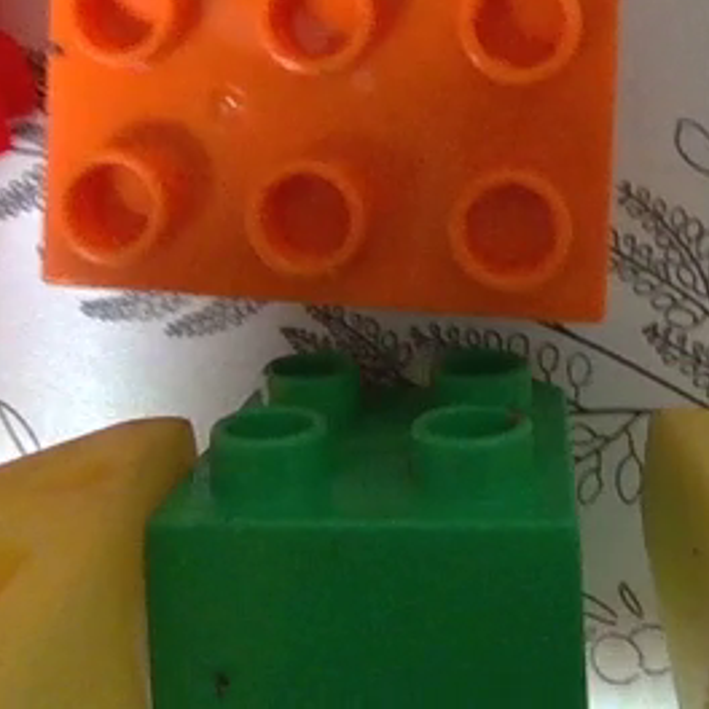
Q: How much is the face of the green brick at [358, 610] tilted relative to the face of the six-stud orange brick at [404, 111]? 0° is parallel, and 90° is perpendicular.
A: 1°
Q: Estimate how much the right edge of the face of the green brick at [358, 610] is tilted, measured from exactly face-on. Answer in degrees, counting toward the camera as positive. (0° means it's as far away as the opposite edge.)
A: 8
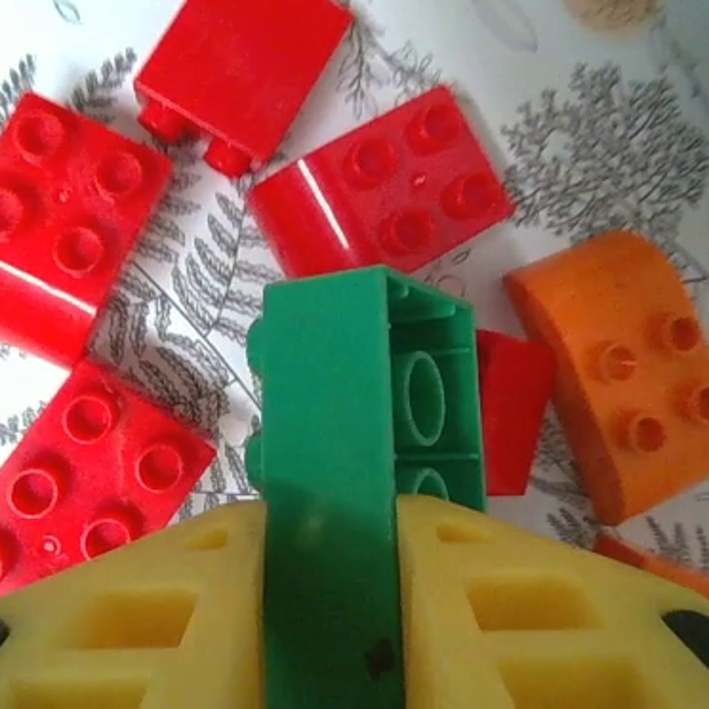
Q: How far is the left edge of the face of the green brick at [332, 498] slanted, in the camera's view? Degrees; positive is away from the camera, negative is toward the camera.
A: 22
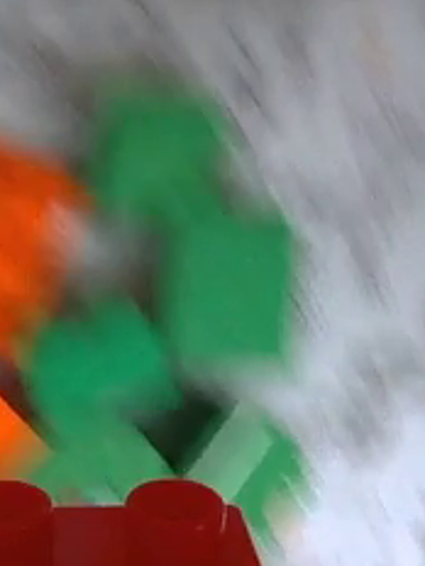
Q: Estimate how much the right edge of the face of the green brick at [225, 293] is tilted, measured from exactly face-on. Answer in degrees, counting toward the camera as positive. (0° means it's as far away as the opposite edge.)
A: -19
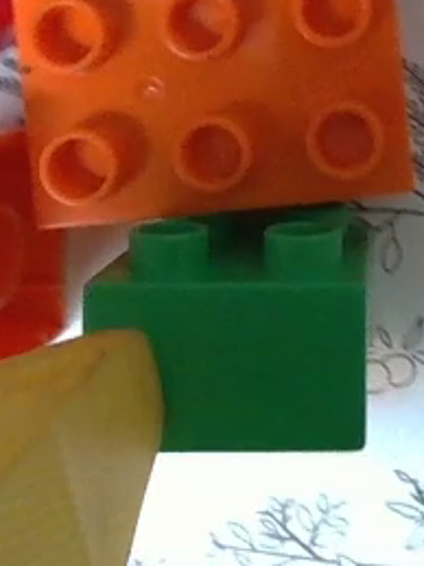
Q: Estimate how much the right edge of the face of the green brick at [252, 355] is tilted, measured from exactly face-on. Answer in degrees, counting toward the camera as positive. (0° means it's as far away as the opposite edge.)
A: 9
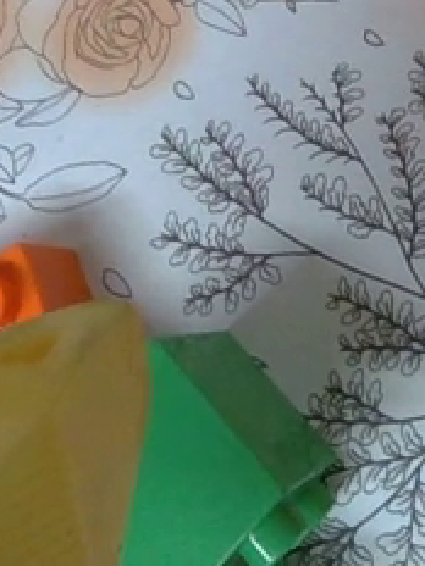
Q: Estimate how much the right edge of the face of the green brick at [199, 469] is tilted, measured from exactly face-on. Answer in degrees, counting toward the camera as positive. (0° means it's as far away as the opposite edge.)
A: 20
